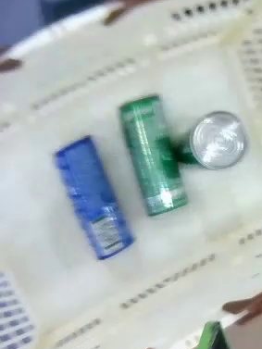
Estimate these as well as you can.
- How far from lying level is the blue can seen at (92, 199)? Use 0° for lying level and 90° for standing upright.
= 2°
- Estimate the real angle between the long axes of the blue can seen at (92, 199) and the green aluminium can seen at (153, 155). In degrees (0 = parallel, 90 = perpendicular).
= 8°
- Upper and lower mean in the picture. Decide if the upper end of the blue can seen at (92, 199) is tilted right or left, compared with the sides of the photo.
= left
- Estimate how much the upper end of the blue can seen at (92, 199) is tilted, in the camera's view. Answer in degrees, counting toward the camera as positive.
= -1
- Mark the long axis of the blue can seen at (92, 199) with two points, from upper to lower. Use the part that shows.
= (70, 144) and (118, 252)
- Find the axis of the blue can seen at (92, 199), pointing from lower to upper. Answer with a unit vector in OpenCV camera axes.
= x=-0.41, y=-0.91, z=0.03
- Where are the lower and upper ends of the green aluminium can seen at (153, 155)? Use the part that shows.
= (168, 211) and (140, 98)
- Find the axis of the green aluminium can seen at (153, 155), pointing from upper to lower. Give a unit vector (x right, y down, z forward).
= x=0.27, y=0.96, z=-0.01
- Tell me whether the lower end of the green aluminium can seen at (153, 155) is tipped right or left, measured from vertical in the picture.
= right
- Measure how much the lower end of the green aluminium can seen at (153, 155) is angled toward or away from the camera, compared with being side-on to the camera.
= 3° toward the camera
